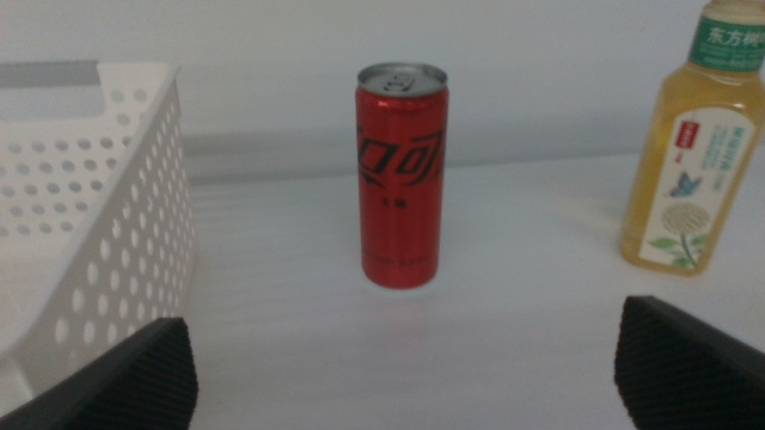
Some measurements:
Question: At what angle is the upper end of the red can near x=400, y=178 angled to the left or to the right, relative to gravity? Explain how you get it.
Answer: Ends: upper x=402, y=62; lower x=398, y=289
Axis, lower to upper (right, down, forward): x=0.00, y=-0.84, z=-0.54
Up: x=-0.01, y=-0.84, z=-0.55
Result: 0°

